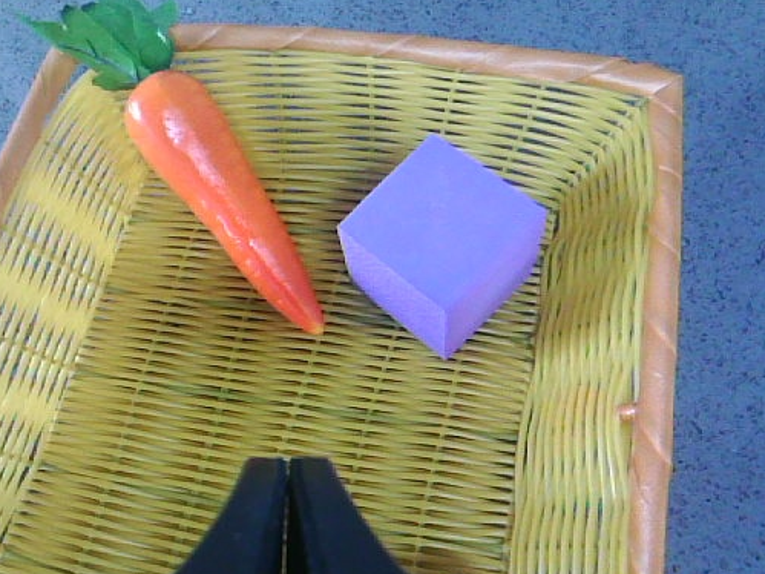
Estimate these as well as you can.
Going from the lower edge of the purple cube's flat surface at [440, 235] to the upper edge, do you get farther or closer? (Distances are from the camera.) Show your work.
Normal (right, down, forward): x=-0.06, y=-0.40, z=-0.92
Result: farther

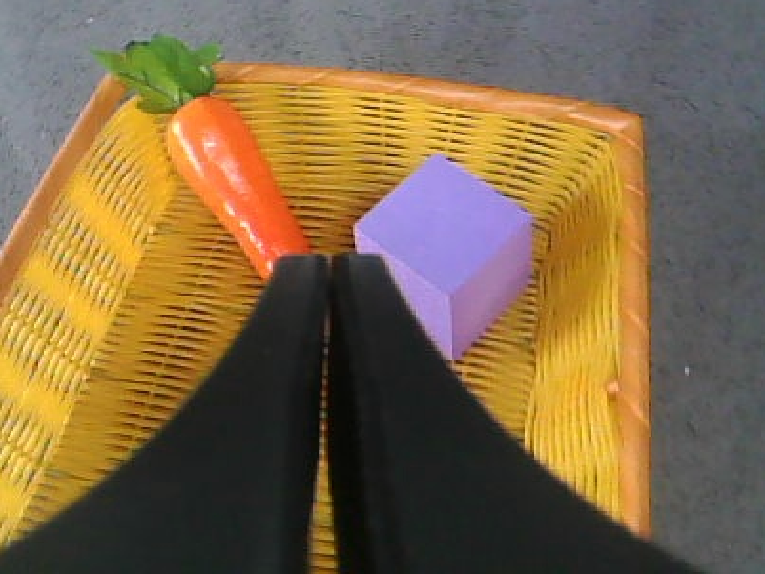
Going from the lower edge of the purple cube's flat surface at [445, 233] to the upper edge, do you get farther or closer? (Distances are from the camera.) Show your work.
Normal (right, down, forward): x=-0.08, y=-0.53, z=-0.84
Result: farther

